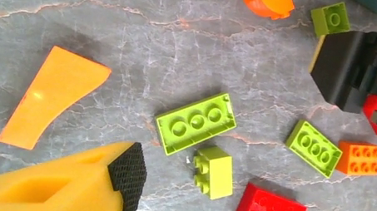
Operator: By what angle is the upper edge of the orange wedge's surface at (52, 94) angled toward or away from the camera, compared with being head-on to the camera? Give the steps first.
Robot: Normal (right, down, forward): [0.29, 0.16, -0.94]
Result: 7 degrees toward
